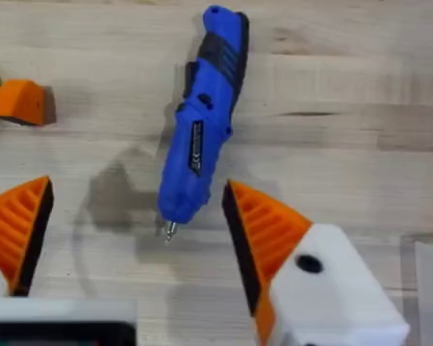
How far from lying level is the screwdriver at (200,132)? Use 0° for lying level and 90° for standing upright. 3°.
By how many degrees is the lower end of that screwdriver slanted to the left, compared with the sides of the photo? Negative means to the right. 16
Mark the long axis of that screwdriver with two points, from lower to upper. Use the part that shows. (169,243) and (236,9)
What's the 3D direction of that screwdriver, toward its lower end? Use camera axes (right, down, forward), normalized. [-0.27, 0.96, -0.06]
